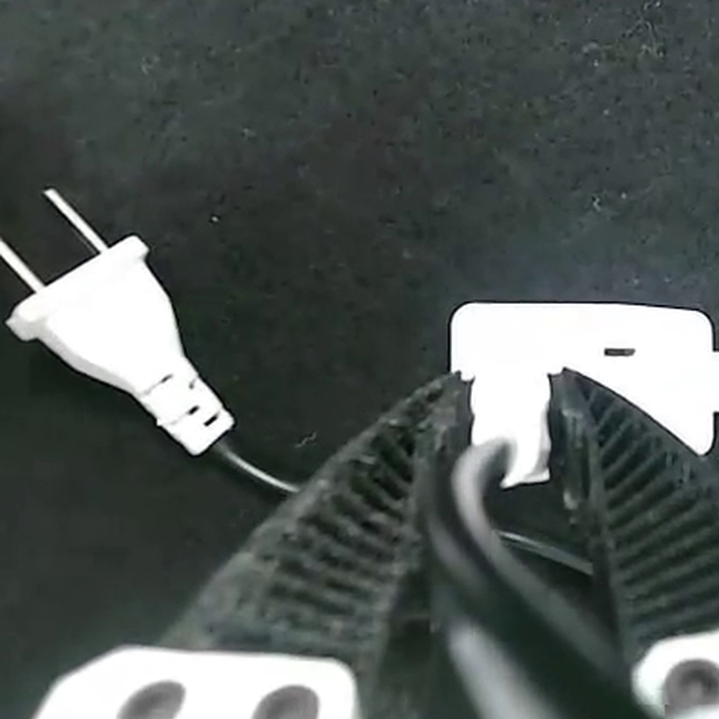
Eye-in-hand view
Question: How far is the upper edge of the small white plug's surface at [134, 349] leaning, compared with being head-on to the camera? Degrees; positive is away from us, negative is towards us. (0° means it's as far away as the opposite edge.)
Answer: 3

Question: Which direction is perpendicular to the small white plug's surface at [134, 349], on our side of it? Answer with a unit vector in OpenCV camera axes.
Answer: x=0.30, y=-0.03, z=-0.95

